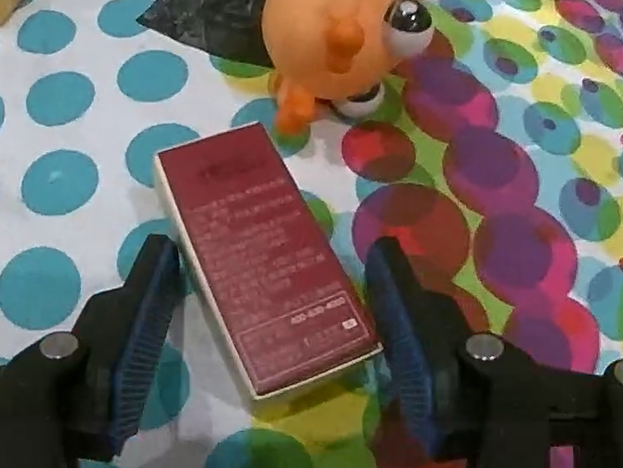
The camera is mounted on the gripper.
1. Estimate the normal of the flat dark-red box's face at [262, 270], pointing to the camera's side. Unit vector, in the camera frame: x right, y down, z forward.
(0.11, -0.44, -0.89)
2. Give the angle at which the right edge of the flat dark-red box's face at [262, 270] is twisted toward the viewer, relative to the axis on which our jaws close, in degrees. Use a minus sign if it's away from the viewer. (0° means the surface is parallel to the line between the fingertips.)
-2
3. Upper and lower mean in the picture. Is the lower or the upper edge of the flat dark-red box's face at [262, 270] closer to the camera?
Lower
